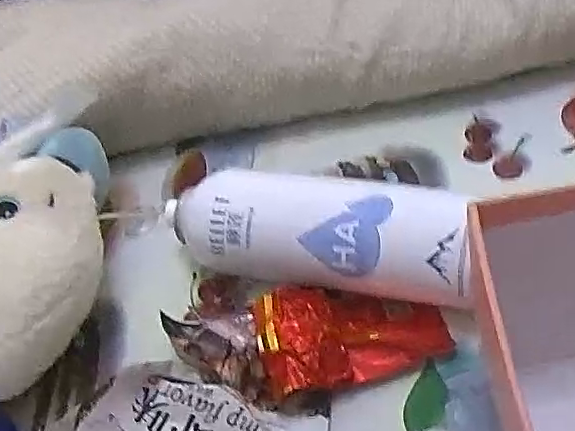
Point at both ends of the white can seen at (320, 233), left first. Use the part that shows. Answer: (162, 212) and (480, 256)
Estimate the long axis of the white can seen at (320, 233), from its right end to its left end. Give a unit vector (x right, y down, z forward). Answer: (-0.88, -0.13, 0.46)
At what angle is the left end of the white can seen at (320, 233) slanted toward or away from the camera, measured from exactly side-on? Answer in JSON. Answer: {"direction": "away", "degrees": 26}
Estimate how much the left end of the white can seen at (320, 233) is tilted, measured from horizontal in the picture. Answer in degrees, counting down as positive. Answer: -8
